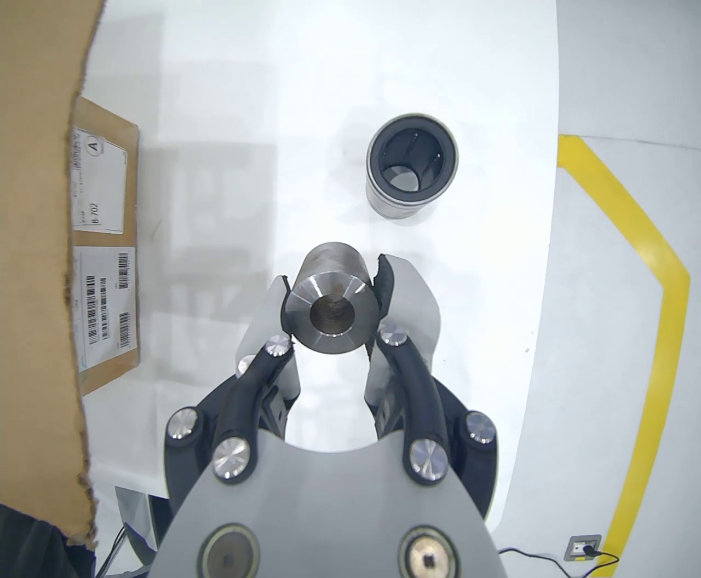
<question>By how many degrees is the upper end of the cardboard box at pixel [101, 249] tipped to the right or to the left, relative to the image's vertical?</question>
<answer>1 deg to the left</answer>
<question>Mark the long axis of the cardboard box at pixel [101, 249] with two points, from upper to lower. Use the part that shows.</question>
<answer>[104, 103] and [110, 389]</answer>
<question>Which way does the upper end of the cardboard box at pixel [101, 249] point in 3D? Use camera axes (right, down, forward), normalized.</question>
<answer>(0.09, -0.98, -0.18)</answer>
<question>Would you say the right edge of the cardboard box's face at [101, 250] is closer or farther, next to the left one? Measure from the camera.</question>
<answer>farther</answer>
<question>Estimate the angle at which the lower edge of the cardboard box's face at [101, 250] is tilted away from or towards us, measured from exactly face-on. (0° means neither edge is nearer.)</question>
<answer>4 deg away from us</answer>
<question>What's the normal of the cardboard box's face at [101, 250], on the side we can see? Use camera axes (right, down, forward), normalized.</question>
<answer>(1.00, 0.09, -0.02)</answer>
